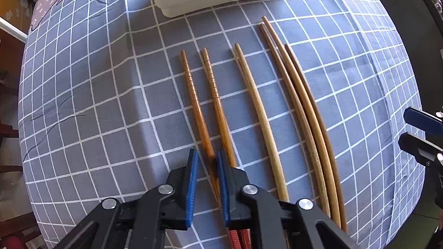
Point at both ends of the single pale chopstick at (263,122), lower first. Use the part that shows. (285,201) and (234,44)
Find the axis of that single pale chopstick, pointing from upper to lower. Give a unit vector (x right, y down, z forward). x=0.30, y=0.95, z=-0.04
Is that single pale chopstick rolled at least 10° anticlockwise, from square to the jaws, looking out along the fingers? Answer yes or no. Yes.
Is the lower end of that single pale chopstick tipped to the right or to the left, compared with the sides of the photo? Right.
